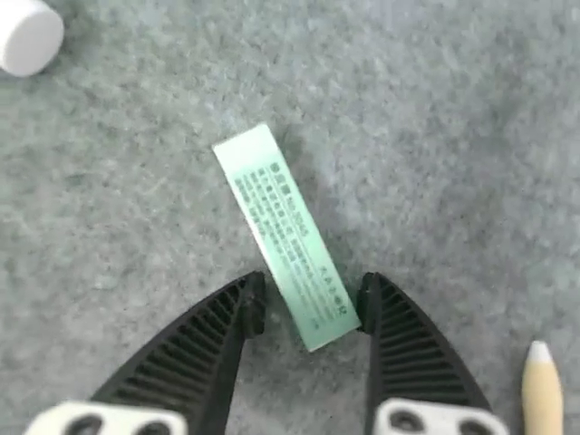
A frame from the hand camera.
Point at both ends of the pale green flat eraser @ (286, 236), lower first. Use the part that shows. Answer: (336, 339) and (236, 135)
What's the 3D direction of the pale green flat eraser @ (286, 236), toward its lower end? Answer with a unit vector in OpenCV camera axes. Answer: (0.44, 0.90, 0.04)
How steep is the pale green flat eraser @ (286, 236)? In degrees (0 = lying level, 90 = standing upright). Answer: 1°
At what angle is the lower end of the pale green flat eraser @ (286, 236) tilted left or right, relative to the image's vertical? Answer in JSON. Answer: {"direction": "right", "degrees": 26}
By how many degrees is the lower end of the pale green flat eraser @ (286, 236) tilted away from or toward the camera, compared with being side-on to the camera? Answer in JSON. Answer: {"direction": "away", "degrees": 5}
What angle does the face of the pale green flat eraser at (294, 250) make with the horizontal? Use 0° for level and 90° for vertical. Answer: 2°
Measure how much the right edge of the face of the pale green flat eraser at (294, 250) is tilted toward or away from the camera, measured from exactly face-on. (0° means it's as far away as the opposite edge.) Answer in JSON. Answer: {"direction": "away", "degrees": 5}
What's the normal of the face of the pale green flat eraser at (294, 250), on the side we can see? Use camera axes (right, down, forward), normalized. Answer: (0.08, 0.01, -1.00)
